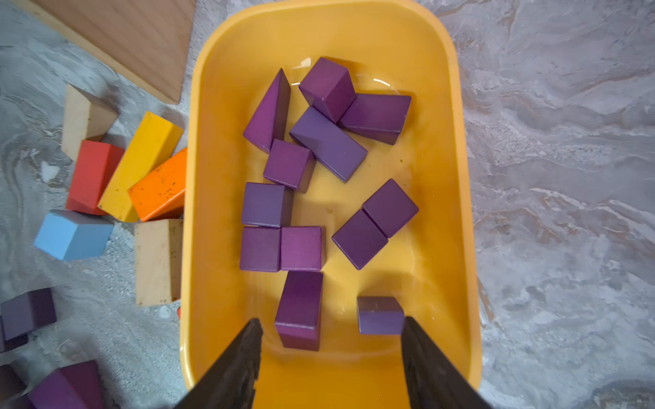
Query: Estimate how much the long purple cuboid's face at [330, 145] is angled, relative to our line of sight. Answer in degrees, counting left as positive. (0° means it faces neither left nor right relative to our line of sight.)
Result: 4
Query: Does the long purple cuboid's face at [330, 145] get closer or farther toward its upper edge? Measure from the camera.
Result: Farther
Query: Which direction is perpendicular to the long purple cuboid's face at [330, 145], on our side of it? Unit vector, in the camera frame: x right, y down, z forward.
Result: [-0.08, -0.08, -0.99]
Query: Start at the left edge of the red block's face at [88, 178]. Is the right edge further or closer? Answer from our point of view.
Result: Closer
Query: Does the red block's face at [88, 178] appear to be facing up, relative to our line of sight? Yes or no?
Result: Yes
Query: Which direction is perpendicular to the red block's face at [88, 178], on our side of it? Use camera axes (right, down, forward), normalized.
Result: [-0.08, -0.09, -0.99]
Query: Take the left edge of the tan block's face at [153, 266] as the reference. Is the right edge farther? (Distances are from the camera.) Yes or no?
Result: No
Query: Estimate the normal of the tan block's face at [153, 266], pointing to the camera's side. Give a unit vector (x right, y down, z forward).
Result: [-0.08, -0.09, -0.99]
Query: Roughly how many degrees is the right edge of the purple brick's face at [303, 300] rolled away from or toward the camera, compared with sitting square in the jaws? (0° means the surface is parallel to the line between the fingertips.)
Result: 1 degree away
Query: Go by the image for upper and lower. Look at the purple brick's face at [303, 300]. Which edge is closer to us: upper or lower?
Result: Lower
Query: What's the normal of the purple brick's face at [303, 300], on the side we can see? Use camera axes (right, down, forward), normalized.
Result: [0.03, -0.73, -0.69]
